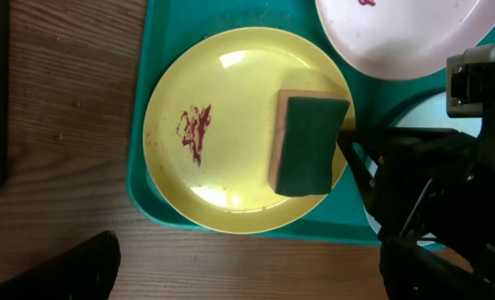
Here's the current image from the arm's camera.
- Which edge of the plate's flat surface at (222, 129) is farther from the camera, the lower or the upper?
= The lower edge.
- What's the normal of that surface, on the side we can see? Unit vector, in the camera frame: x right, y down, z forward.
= (0.18, 0.34, -0.92)
